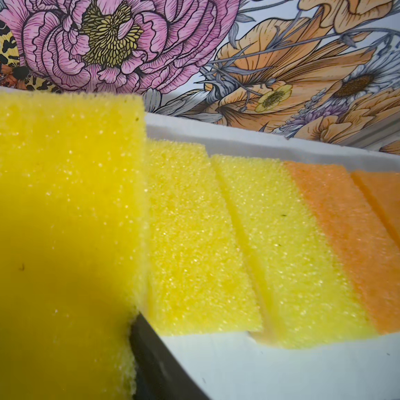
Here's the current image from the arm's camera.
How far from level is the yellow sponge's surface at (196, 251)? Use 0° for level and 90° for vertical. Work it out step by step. Normal (right, down, forward): x=0.61, y=-0.41, z=-0.67
Up: x=0.61, y=-0.42, z=-0.67
Result: 0°.
